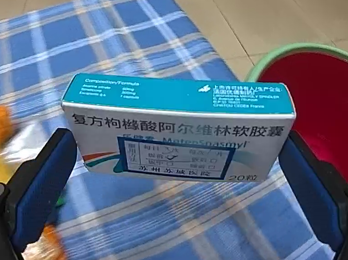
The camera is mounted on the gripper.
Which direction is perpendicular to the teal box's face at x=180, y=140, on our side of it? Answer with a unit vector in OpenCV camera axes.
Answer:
x=-0.07, y=0.76, z=-0.64
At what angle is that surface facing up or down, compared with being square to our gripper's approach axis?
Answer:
19 degrees down
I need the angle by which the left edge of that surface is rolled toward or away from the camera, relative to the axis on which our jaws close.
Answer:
4 degrees away
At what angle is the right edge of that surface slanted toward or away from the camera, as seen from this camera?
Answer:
5 degrees toward
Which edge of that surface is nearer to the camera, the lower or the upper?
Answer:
Upper
